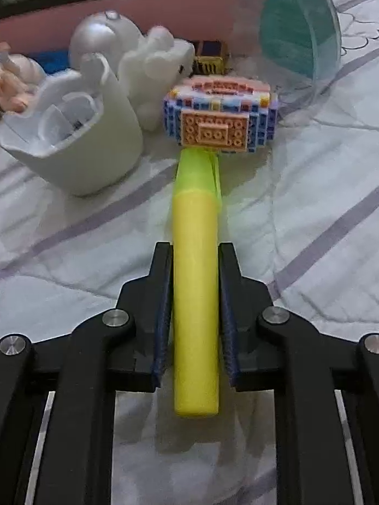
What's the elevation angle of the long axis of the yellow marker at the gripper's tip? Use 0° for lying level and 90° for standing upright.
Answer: 0 degrees
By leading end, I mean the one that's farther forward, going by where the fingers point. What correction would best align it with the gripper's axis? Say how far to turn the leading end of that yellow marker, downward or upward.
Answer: turn it down by 37 degrees
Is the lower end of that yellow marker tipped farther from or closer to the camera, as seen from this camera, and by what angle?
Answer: closer by 23 degrees
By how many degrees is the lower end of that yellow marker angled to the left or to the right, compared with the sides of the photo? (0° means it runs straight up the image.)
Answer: 0 degrees
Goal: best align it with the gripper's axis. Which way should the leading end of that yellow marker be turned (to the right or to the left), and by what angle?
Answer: turn it left by 1 degree
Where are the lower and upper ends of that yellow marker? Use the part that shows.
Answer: x=194, y=417 and x=195, y=148
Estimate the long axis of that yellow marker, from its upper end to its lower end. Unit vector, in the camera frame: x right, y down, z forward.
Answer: x=-0.01, y=0.91, z=-0.41
